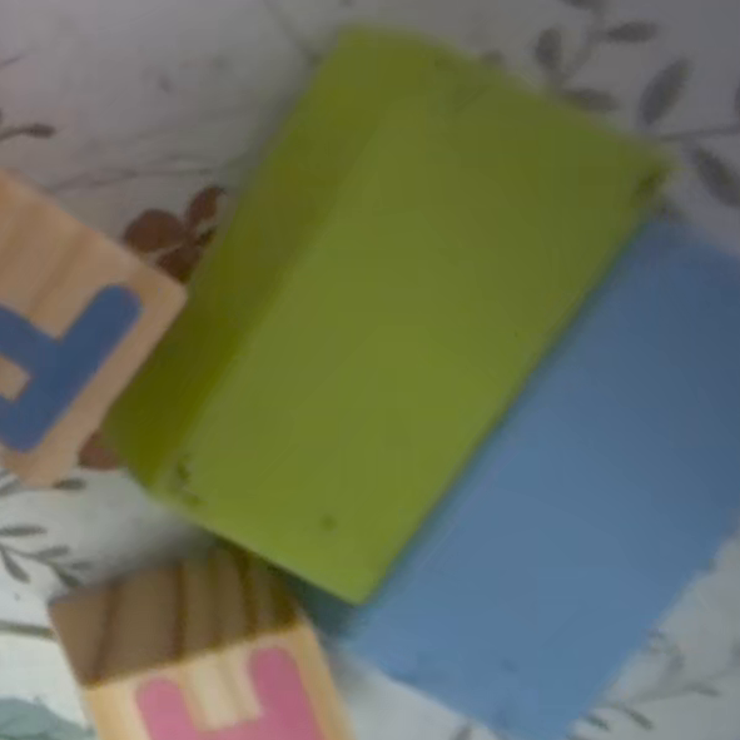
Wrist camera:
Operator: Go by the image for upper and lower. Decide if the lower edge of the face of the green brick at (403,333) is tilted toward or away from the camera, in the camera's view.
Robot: away from the camera
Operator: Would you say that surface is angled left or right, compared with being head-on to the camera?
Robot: right
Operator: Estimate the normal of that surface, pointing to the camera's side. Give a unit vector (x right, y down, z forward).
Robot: (0.55, 0.43, -0.72)
